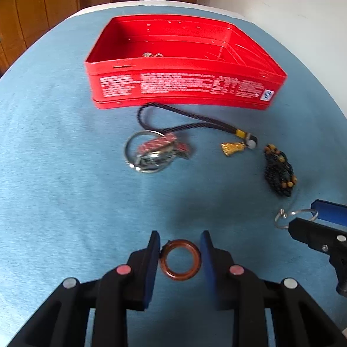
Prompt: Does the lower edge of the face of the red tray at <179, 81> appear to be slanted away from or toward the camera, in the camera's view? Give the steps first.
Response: Normal (right, down, forward): [0.14, 0.89, -0.44]
Result: Away

